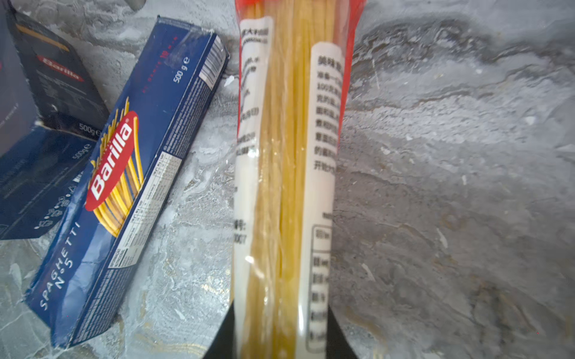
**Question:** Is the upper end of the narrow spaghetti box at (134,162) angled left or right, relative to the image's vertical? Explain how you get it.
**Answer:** Ends: upper (197,19); lower (53,347)
Result: Right

